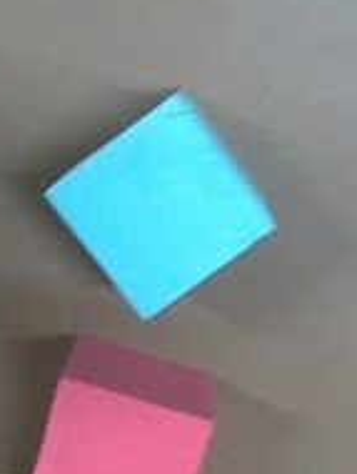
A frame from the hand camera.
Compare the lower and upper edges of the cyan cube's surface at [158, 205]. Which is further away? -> Lower
